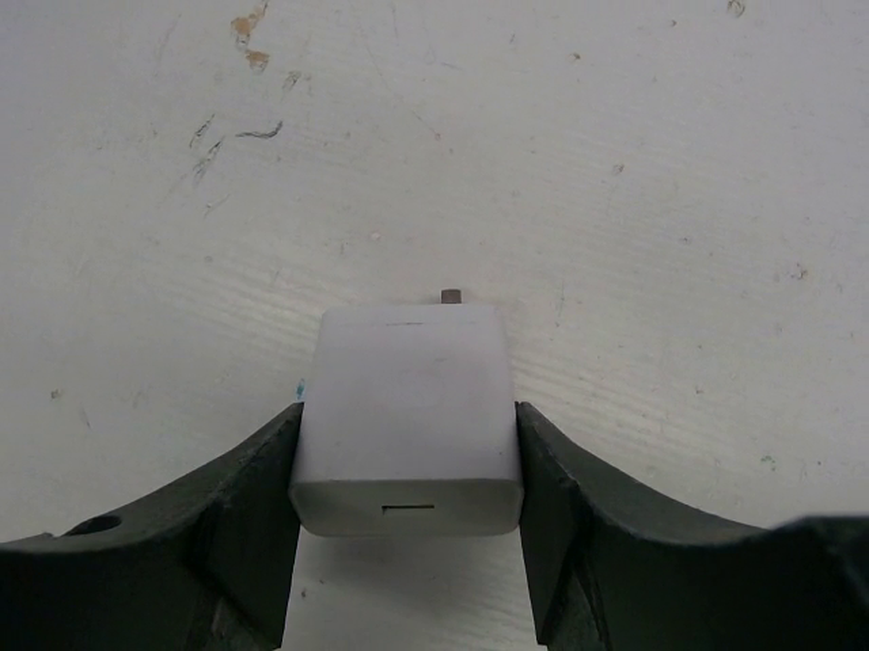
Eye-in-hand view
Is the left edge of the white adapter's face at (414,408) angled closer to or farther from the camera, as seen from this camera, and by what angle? farther by 2°
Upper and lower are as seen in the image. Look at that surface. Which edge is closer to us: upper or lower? lower
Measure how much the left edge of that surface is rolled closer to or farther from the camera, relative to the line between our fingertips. 0°
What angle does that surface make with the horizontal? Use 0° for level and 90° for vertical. 32°
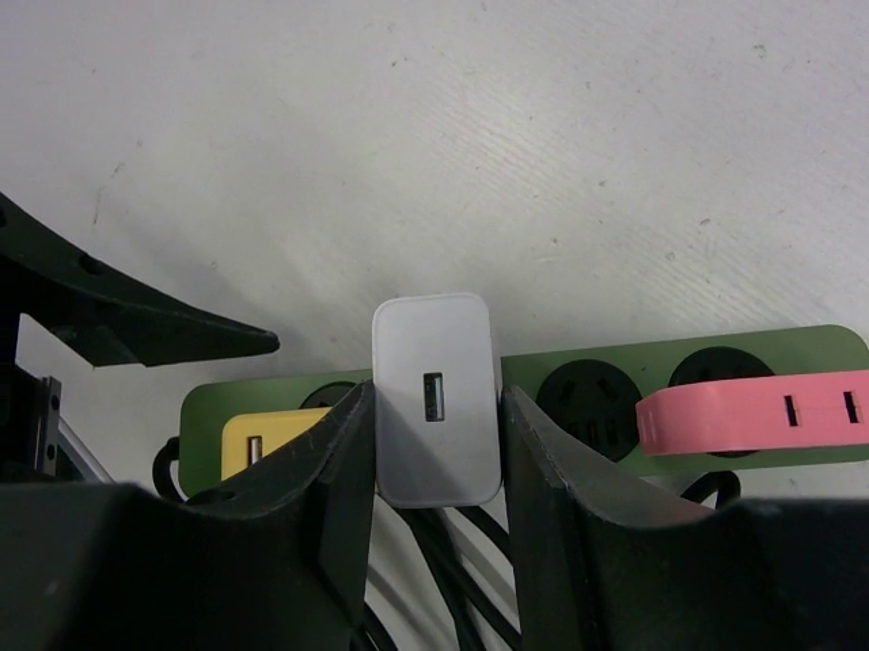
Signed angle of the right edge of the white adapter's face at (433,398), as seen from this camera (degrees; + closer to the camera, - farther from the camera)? 7
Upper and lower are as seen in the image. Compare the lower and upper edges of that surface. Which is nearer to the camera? lower
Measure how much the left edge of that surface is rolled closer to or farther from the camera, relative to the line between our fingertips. farther by 6°
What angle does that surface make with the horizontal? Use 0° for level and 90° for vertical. 21°
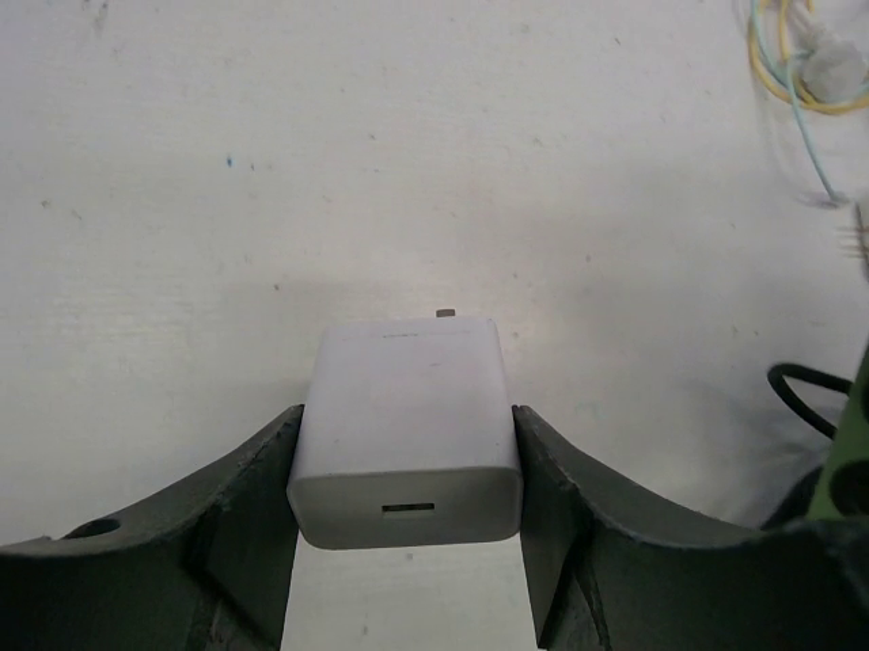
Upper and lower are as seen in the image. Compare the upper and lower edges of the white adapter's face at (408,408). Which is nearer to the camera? lower
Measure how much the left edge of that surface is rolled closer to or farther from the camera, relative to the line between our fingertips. farther by 3°
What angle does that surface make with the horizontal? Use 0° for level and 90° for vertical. 46°
